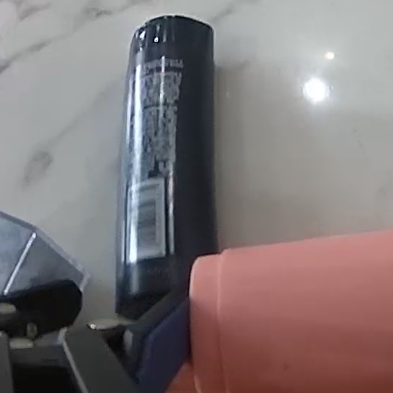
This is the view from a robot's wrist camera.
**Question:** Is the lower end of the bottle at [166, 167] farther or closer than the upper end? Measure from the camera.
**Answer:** closer

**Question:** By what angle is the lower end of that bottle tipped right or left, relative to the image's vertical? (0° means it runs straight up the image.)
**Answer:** 2 deg left

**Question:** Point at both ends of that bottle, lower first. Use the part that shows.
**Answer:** [164, 318] and [176, 15]

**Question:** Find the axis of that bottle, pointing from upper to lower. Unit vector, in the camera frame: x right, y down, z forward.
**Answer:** x=0.00, y=0.87, z=-0.49

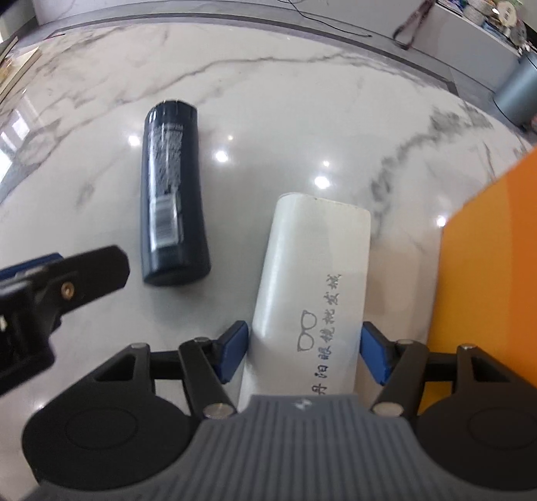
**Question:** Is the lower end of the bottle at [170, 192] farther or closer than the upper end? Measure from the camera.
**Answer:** closer

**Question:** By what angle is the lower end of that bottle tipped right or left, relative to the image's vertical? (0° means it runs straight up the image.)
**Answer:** 0 deg

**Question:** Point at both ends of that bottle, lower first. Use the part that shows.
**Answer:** [174, 285] and [174, 100]

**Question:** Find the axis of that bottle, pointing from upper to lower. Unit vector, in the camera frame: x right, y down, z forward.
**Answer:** x=0.18, y=0.92, z=-0.34

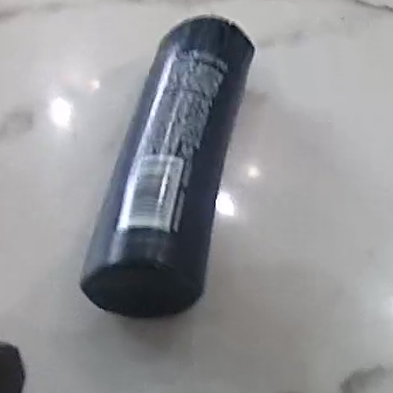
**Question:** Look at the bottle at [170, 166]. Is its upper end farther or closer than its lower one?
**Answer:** farther

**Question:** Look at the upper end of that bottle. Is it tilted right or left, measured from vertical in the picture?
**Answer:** right

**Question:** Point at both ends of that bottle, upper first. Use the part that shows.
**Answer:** [222, 19] and [134, 317]

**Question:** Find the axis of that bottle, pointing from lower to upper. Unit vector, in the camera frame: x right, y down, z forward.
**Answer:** x=0.15, y=-0.76, z=0.64

